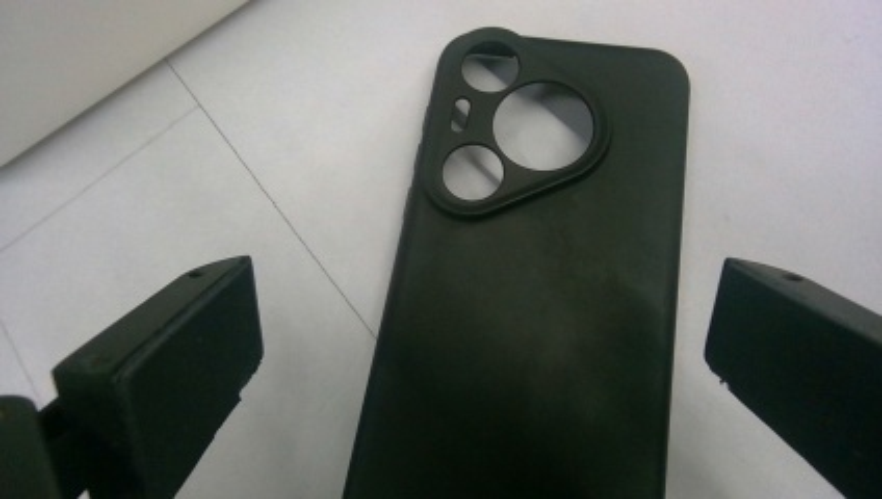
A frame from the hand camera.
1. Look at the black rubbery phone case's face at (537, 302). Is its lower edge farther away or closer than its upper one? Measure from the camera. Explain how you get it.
Normal (right, down, forward): (-0.05, -0.26, -0.97)
Result: closer
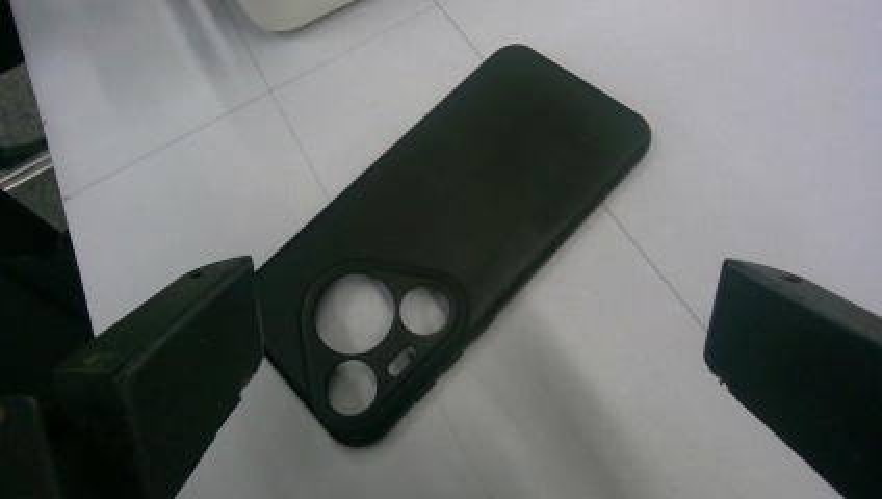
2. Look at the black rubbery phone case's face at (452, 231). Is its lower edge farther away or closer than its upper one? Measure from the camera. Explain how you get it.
Normal (right, down, forward): (-0.11, -0.37, -0.92)
Result: closer
